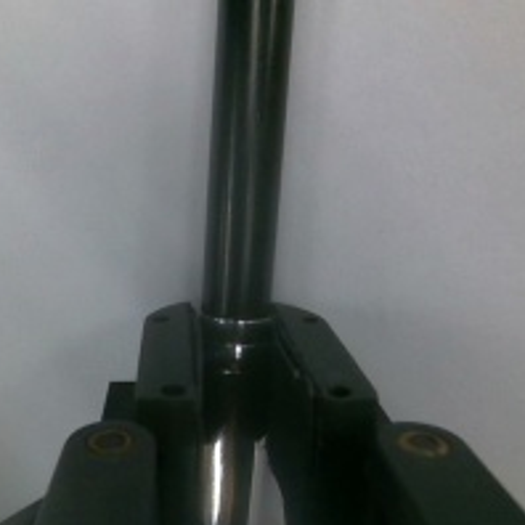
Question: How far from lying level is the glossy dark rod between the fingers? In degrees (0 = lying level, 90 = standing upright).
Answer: 0 deg

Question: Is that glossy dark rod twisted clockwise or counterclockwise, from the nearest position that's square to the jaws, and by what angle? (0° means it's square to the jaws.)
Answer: 3 deg clockwise

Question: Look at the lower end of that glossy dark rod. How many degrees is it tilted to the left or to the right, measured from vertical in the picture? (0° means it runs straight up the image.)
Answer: 4 deg to the left

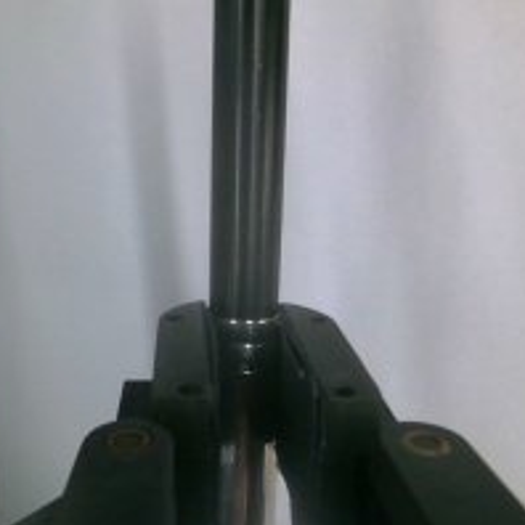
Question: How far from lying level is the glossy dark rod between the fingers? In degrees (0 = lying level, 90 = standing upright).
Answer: 22 deg

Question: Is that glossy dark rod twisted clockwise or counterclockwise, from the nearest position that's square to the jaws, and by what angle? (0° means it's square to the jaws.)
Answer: 0 deg

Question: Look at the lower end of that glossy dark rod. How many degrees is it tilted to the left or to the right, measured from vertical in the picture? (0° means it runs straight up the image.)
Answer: 2 deg to the left

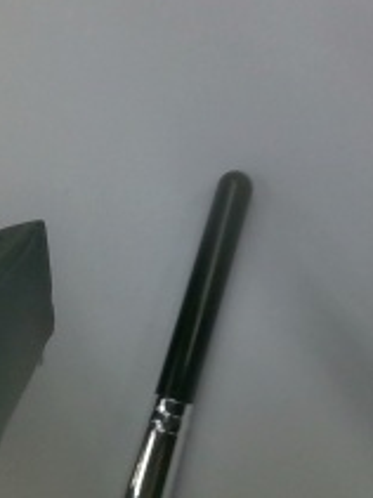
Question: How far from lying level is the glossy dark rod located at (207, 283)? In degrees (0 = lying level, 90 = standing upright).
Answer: 2 deg

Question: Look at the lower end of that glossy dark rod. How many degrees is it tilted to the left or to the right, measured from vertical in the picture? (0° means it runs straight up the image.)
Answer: 17 deg to the left

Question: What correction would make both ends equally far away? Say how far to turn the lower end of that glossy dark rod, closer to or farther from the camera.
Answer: turn it 4 deg farther from the camera

